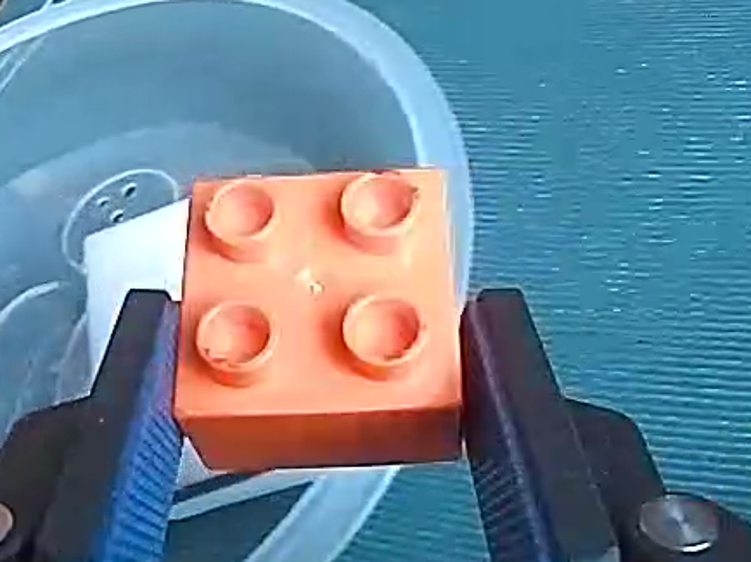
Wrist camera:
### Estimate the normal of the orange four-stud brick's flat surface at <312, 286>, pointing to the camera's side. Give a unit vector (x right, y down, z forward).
(-0.06, -0.52, -0.85)

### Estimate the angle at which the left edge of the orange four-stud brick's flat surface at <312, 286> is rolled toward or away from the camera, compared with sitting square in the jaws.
6° away from the camera

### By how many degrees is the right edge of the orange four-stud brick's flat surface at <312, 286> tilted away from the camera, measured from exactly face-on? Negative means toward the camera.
-7

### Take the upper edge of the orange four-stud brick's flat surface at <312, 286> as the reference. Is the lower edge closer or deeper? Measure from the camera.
closer

